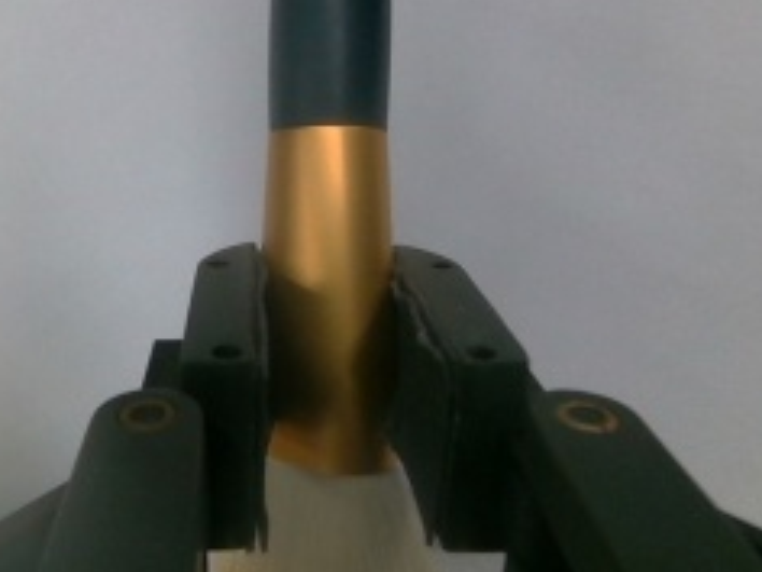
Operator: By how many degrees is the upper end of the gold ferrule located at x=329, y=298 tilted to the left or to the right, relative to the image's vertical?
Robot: 1° to the left
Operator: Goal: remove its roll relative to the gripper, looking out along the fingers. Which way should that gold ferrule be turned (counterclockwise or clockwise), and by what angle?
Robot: Turn it 2° clockwise
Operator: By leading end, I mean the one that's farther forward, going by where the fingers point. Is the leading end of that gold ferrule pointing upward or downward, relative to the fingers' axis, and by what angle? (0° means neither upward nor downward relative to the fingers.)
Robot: 73° upward
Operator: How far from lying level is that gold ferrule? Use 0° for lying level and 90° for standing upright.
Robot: 12°
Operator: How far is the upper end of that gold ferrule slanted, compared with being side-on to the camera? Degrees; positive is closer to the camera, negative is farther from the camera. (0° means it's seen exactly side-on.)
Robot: 4
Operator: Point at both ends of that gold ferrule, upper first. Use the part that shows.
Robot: x=325, y=128 and x=333, y=473
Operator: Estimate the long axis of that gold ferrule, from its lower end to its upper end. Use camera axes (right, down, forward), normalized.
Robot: [-0.02, -1.00, -0.05]
